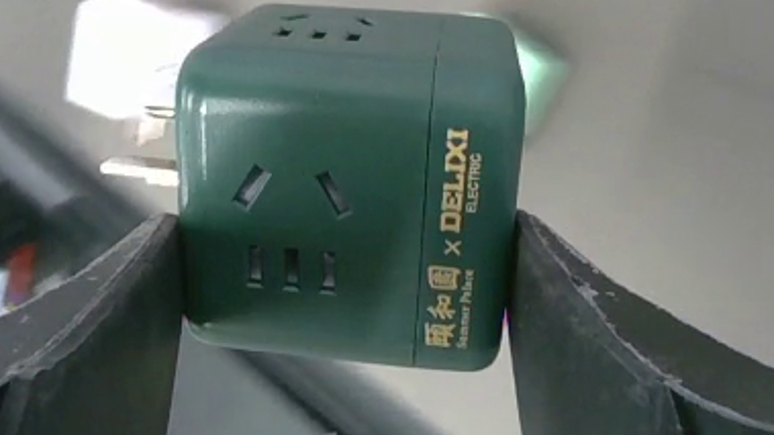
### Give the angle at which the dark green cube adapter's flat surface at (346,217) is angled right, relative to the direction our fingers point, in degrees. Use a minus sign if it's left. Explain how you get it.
Normal (right, down, forward): x=-0.12, y=0.35, z=-0.93
Fingers: x=-0.02, y=-0.84, z=0.55
Result: -11

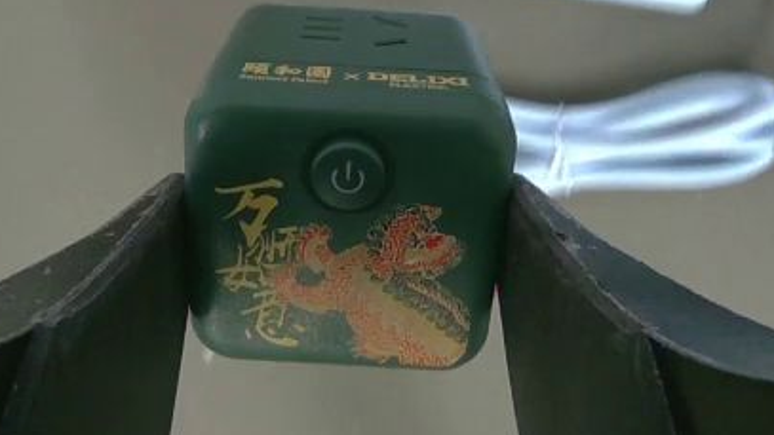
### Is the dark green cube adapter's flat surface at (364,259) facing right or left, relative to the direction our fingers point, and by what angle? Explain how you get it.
Normal (right, down, forward): x=0.03, y=0.46, z=-0.89
Fingers: x=-0.02, y=-0.86, z=0.50
Result: 0 degrees.

